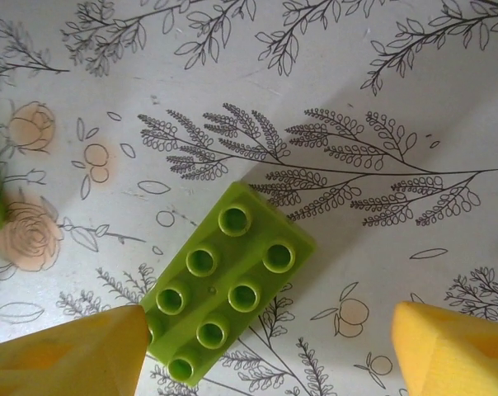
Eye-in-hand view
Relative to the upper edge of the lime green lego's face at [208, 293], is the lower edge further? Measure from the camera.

yes

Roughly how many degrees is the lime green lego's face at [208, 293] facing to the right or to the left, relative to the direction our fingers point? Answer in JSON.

{"direction": "left", "degrees": 9}

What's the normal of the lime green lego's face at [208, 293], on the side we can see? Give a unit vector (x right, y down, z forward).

[-0.20, 0.13, -0.97]

